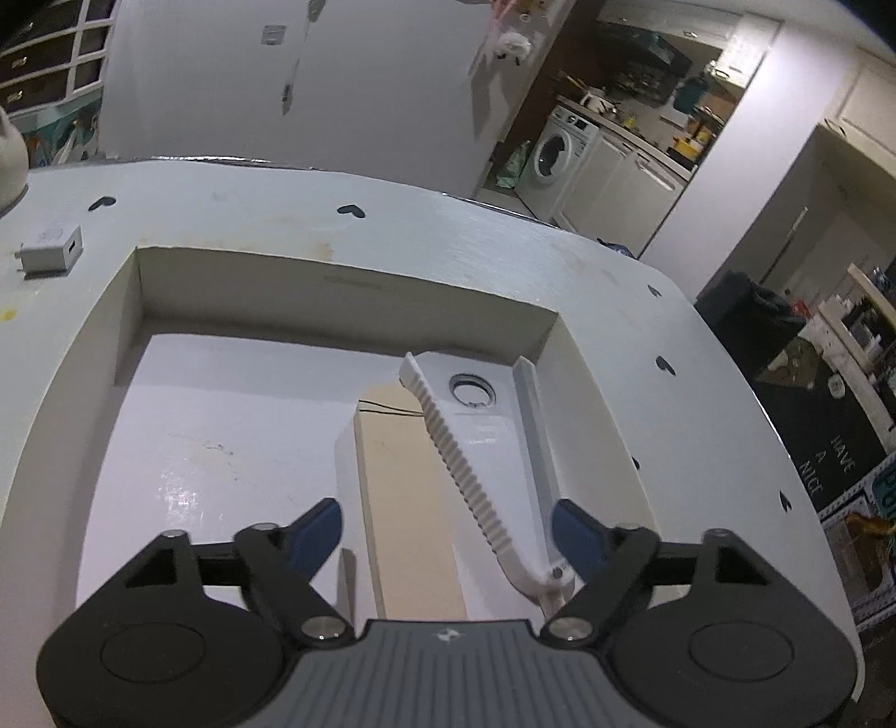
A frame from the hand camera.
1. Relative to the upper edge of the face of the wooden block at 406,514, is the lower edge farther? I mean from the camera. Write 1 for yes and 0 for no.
0
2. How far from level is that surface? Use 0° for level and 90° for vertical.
1 degree
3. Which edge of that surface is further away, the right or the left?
the right edge
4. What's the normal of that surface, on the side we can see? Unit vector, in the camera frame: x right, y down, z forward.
(0.35, -0.67, -0.65)
